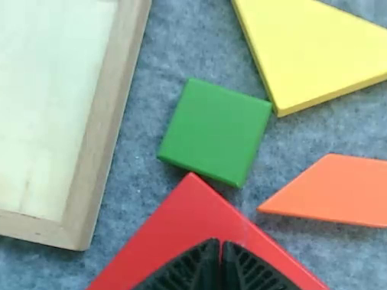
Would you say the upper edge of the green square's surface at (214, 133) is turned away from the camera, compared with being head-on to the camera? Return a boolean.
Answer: True
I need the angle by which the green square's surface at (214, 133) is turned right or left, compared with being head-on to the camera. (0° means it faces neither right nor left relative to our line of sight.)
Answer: 7 deg left.
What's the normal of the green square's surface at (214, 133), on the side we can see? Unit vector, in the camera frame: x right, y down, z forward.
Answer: x=-0.18, y=-0.25, z=-0.95
